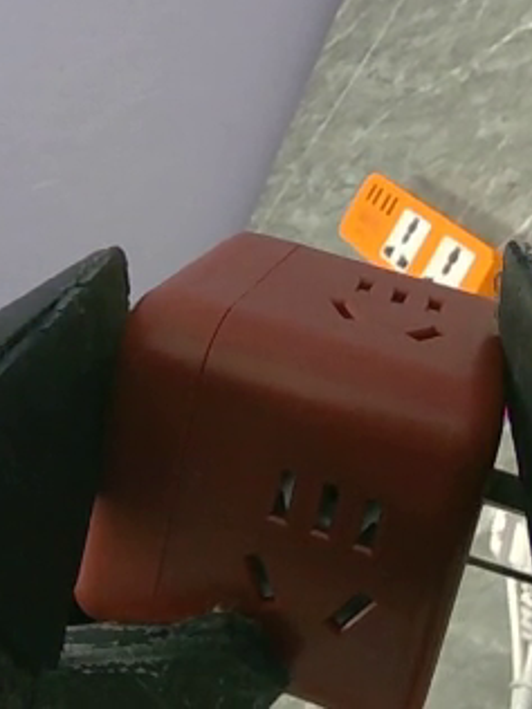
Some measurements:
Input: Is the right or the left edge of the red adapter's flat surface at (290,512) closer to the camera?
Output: The right edge.
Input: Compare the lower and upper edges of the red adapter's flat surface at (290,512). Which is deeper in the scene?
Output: The lower edge.
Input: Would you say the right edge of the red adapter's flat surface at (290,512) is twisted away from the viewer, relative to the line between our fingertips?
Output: No.
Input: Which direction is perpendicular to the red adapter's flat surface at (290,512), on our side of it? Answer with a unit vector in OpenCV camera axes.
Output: x=-0.30, y=0.30, z=-0.91
